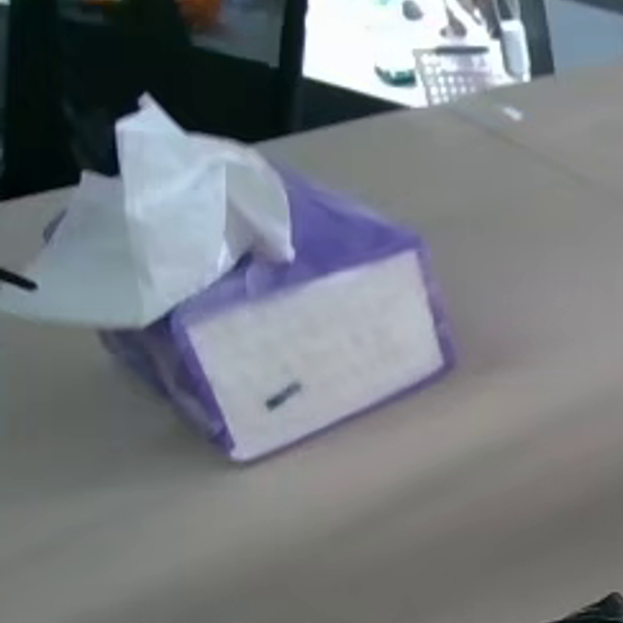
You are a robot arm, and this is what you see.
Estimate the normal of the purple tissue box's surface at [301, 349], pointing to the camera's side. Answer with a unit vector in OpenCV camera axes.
(0.35, 0.18, -0.92)
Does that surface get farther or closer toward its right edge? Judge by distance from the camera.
Farther
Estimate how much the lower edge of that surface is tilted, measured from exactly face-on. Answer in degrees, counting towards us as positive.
-13
